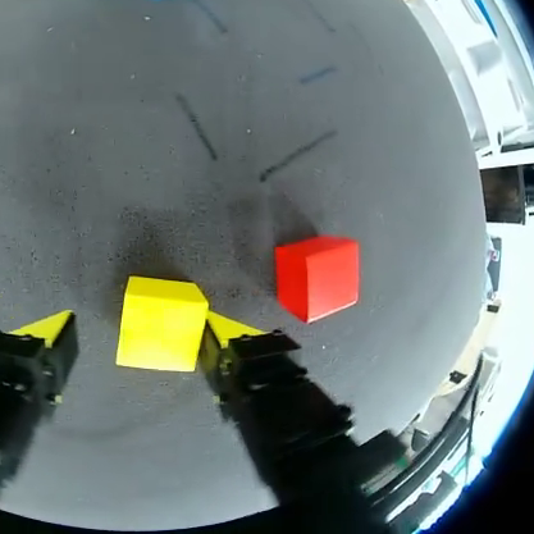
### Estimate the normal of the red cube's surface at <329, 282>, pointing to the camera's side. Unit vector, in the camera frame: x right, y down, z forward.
(0.42, 0.21, -0.88)

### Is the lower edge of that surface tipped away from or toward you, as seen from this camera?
Away.

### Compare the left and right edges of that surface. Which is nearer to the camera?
Left.

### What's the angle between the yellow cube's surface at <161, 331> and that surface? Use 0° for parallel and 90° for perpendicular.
2 deg.

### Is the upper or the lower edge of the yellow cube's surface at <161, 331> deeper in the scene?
Lower.

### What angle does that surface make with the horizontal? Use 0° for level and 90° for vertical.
1 deg.

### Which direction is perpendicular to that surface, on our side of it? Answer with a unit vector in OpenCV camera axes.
(0.41, 0.19, -0.89)

